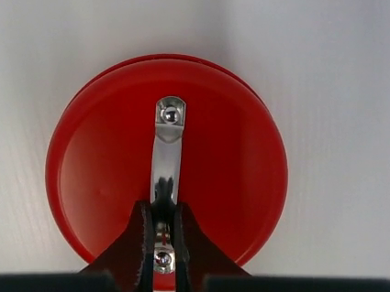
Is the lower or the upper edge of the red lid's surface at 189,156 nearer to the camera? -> Upper.
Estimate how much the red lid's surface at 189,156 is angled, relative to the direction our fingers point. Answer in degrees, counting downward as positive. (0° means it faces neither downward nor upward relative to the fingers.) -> -32
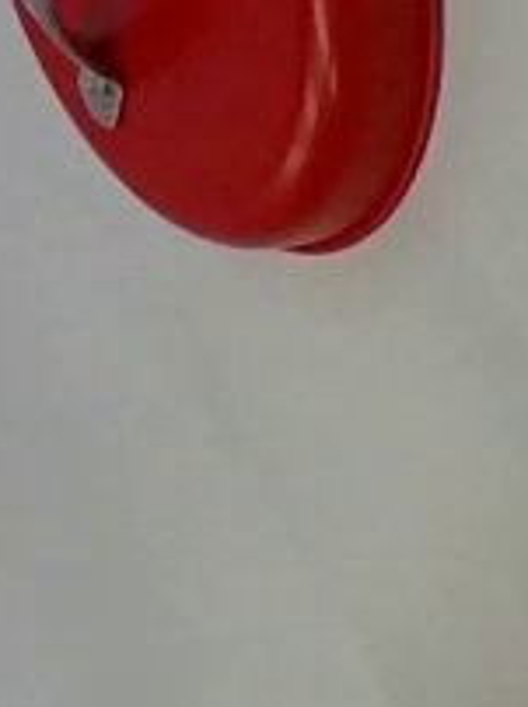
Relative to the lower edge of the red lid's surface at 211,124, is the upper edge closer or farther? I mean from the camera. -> Closer.
